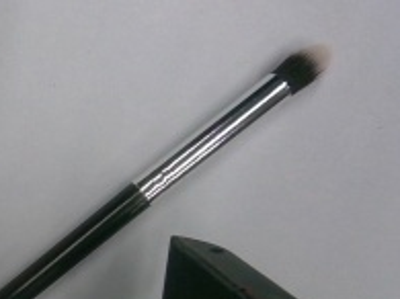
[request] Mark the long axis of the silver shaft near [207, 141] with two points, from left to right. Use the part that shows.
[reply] [142, 193] and [284, 80]
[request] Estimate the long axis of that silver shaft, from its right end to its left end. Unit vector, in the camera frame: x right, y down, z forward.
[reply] [-0.74, 0.62, -0.26]
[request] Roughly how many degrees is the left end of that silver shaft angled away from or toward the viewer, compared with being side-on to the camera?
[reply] Toward by 17°.
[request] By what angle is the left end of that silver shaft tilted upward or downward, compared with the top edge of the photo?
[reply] Down by 39°.
